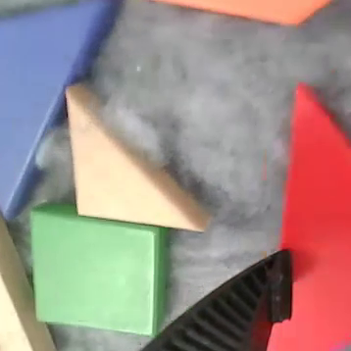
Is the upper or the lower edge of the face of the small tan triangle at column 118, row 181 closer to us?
the upper edge
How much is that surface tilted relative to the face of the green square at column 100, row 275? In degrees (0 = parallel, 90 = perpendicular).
4°
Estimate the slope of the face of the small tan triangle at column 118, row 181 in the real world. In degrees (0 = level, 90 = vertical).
3°
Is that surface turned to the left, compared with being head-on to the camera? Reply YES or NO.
YES
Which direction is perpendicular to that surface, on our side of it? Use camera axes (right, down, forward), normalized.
x=-0.29, y=0.34, z=-0.89
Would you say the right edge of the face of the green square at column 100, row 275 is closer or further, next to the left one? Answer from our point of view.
closer
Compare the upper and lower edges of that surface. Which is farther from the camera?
the lower edge
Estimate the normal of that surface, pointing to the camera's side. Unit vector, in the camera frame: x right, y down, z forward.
x=-0.32, y=0.27, z=-0.91
